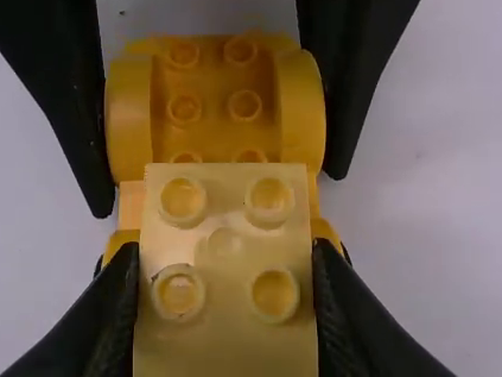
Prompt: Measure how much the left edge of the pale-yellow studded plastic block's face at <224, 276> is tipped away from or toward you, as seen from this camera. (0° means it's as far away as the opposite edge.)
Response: 0 deg

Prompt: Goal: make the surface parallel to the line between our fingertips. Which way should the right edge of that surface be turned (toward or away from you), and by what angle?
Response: Turn it 1 deg toward me

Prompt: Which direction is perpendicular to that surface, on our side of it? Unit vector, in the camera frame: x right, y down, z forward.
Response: (0.05, -0.28, -0.96)

